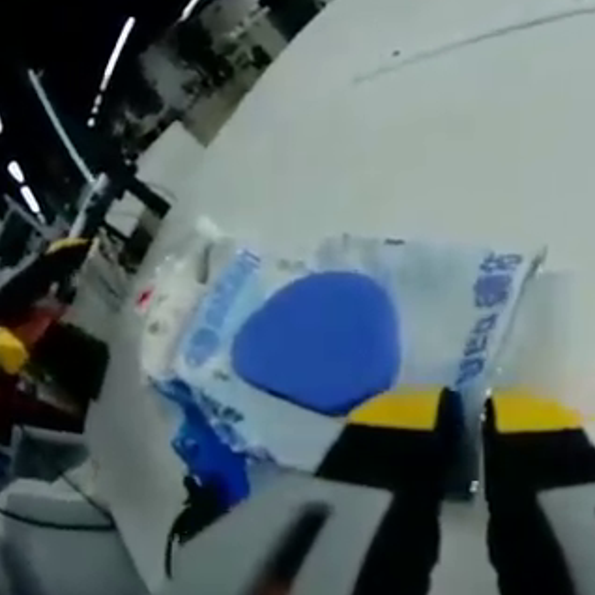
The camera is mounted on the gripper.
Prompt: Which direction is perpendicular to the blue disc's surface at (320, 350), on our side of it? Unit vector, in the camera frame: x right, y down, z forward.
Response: (-0.67, -0.54, -0.52)

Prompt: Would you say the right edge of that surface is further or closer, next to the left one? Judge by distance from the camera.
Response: Closer

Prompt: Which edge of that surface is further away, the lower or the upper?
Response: The upper edge

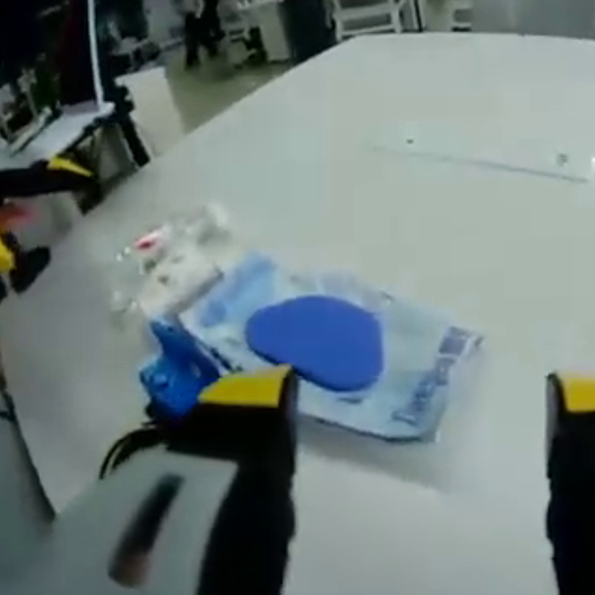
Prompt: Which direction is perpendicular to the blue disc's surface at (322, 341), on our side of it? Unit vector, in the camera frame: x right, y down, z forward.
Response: (-0.23, -0.74, -0.63)

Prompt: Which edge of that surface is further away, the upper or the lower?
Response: The upper edge

